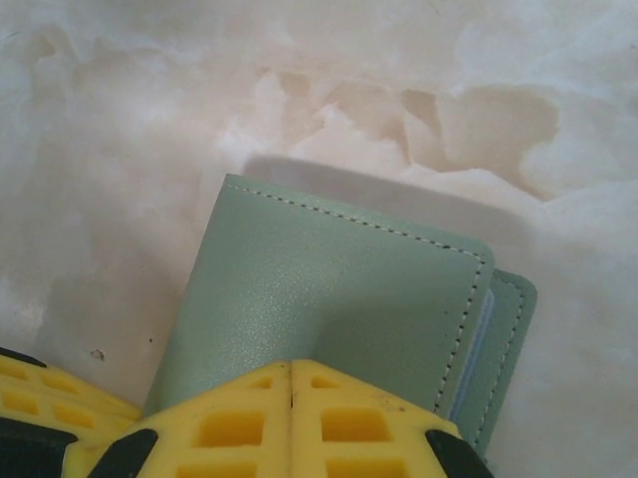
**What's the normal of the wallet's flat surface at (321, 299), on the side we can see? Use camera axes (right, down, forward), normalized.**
[-0.33, -0.08, -0.94]

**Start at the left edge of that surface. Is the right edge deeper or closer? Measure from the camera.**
closer

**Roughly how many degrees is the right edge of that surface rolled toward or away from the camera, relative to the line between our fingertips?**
toward the camera by 23 degrees

